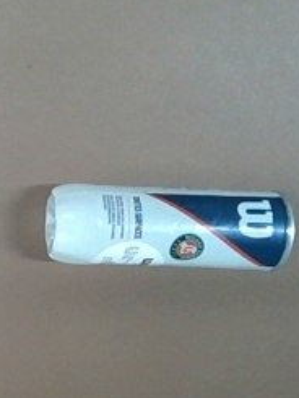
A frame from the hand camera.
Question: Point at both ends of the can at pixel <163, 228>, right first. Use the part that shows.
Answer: <294, 230> and <45, 225>

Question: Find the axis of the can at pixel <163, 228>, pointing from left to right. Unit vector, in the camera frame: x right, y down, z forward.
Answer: x=0.96, y=0.03, z=0.29

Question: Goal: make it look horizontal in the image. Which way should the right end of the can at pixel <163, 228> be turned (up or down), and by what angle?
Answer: Turn it 1° up.

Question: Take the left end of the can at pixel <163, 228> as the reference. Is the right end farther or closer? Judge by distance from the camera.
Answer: Farther.

